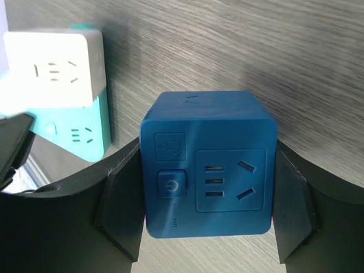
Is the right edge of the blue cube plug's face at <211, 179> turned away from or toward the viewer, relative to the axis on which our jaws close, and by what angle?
3° away
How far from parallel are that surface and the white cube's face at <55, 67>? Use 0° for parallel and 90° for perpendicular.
12°
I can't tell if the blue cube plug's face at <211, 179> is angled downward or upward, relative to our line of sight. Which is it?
down
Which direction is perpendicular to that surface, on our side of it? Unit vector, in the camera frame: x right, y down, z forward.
[-0.07, 0.33, -0.94]
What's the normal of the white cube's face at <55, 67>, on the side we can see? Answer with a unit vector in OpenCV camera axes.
[0.11, 0.43, -0.90]
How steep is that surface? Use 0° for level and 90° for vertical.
53°
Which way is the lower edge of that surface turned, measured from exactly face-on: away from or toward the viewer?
away
